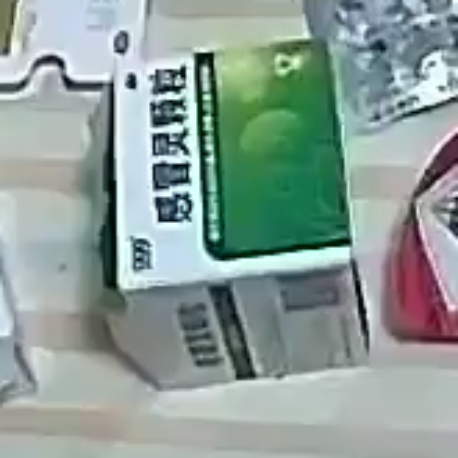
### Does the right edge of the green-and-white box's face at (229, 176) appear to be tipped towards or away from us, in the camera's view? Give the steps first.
Normal (right, down, forward): x=-0.13, y=-0.44, z=-0.89
Result: Towards us.

